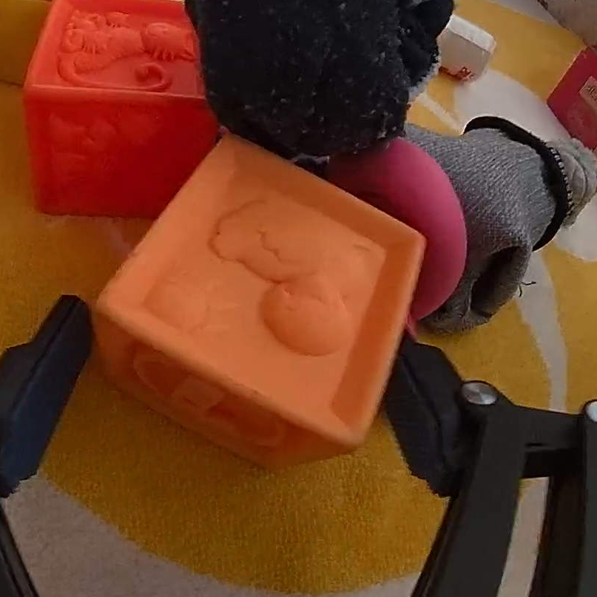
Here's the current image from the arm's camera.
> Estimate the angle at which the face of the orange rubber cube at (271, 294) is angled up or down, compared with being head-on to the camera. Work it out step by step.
Normal (right, down, forward): (0.36, -0.38, -0.85)
Result: 24 degrees up.
